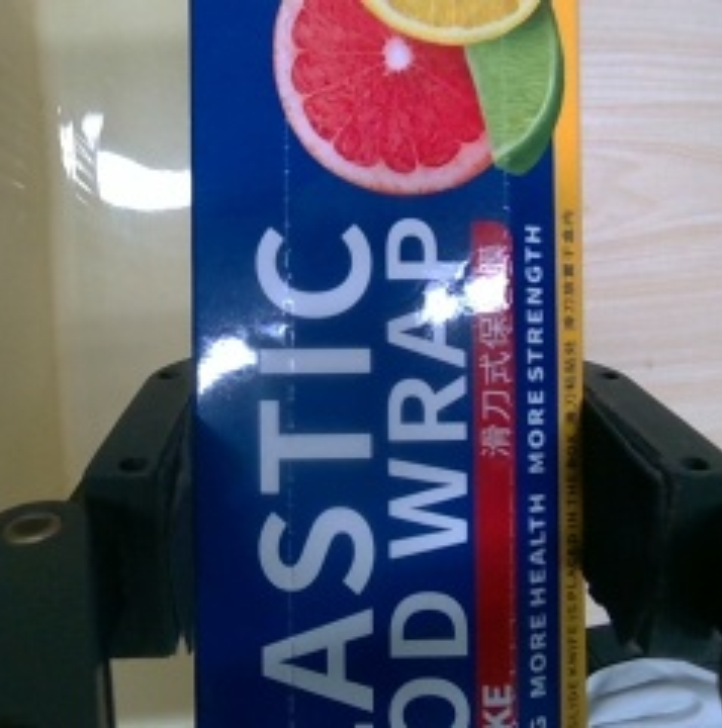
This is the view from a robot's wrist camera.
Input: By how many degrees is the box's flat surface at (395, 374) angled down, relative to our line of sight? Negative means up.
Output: 0
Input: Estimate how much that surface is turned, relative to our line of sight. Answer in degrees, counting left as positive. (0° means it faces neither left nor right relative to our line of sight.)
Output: -9
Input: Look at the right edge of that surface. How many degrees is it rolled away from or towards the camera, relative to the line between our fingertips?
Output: Away by 2°
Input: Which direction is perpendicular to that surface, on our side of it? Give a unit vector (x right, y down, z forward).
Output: [0.11, -0.02, -0.99]
